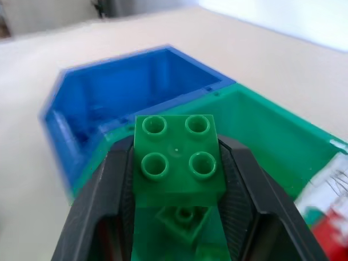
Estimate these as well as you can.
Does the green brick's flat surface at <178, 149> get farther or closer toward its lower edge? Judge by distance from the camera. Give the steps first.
Normal (right, down, forward): [-0.01, -0.51, -0.86]
Result: Closer
